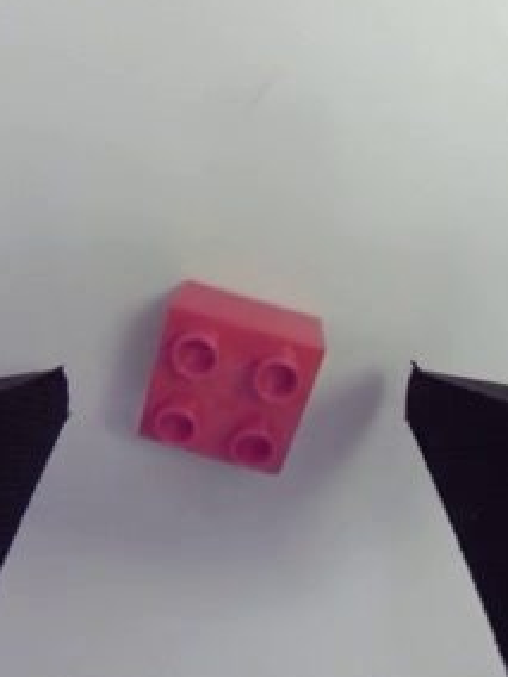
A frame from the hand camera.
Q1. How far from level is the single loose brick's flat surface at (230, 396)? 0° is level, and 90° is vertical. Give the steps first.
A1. Normal (right, down, forward): (-0.05, 0.35, -0.93)
Up: (-0.05, 0.34, -0.94)
Result: 1 degree

